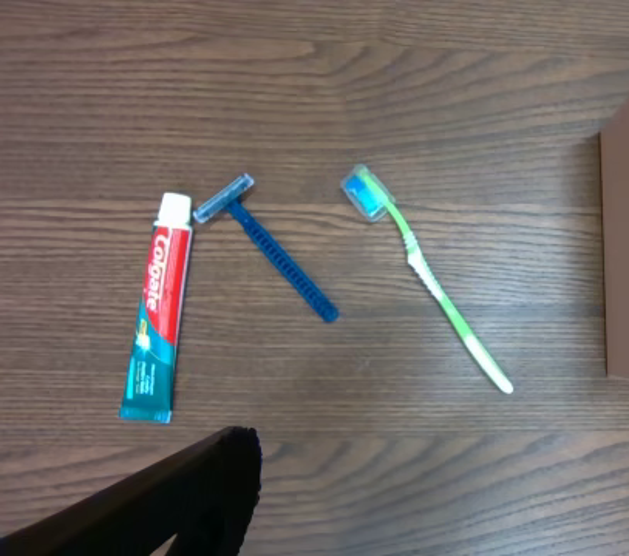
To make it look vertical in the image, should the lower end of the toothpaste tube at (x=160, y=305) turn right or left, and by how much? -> Turn it right by 8°
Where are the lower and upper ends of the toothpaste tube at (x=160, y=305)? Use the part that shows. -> (x=144, y=423) and (x=176, y=193)
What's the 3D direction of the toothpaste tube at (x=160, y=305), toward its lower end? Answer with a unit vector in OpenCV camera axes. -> [-0.11, 0.99, -0.04]
